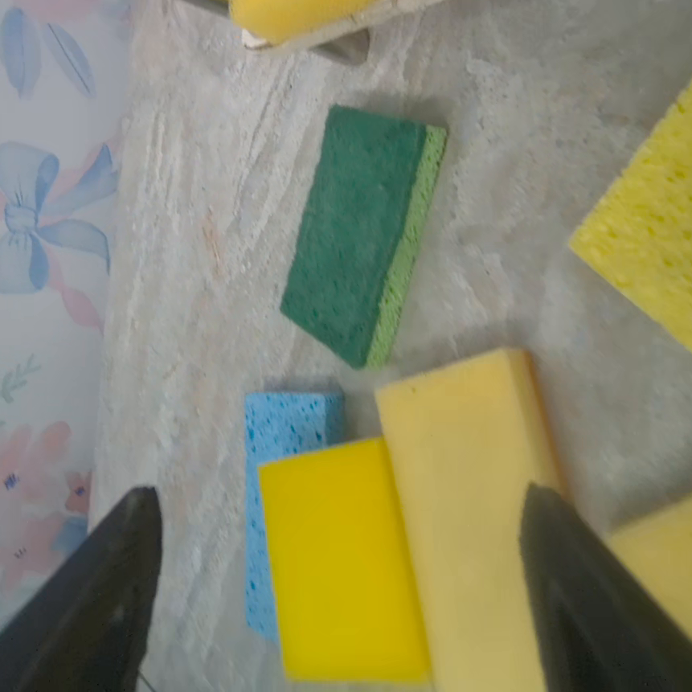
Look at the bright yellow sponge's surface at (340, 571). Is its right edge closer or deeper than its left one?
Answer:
Closer
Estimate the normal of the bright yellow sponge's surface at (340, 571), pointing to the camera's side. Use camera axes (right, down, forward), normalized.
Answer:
x=-0.52, y=0.00, z=-0.85
